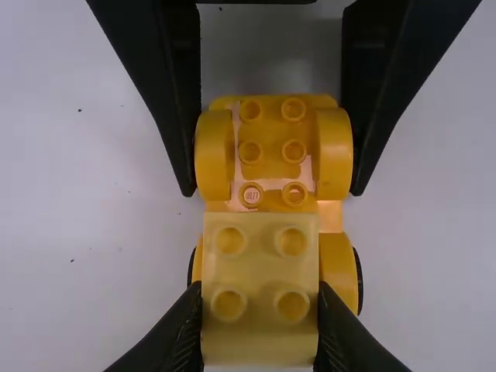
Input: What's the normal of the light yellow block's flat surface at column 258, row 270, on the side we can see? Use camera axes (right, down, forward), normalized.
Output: x=-0.07, y=-0.13, z=-0.99
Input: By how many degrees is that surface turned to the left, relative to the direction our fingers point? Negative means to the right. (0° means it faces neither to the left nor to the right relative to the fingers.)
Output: 3
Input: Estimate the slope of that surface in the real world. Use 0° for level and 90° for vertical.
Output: 1°
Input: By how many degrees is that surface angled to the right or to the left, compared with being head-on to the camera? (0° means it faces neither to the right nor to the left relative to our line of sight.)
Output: 2° left
